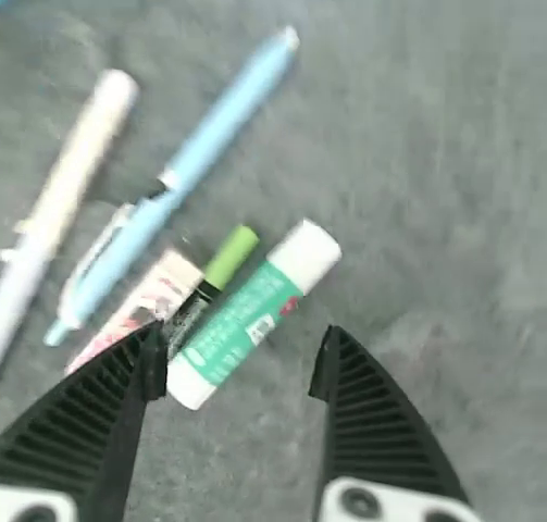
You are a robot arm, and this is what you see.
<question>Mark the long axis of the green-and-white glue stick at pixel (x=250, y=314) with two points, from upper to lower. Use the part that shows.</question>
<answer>(x=326, y=231) and (x=173, y=397)</answer>
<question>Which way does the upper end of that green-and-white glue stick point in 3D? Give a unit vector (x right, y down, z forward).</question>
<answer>(0.67, -0.73, 0.15)</answer>
